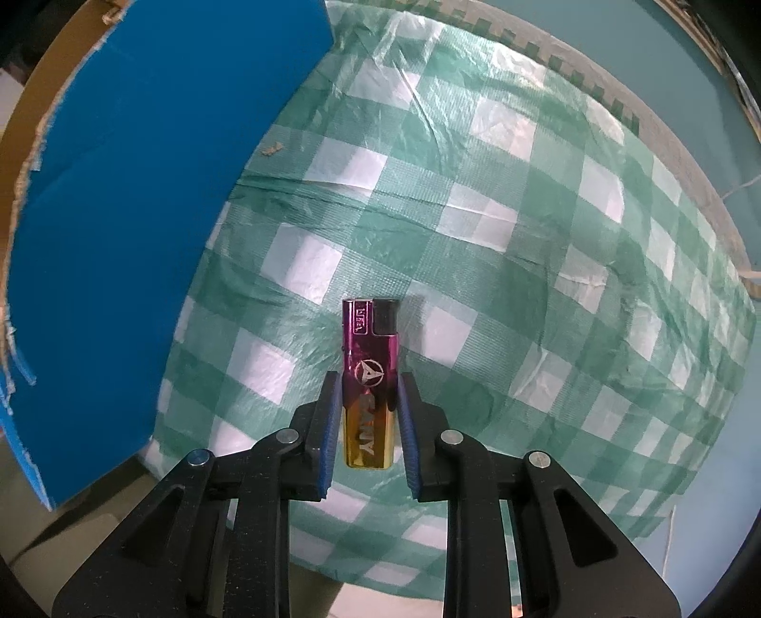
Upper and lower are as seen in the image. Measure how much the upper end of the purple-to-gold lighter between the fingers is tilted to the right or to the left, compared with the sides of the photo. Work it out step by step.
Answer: Ends: upper (369, 299); lower (369, 468)
Result: 0 degrees
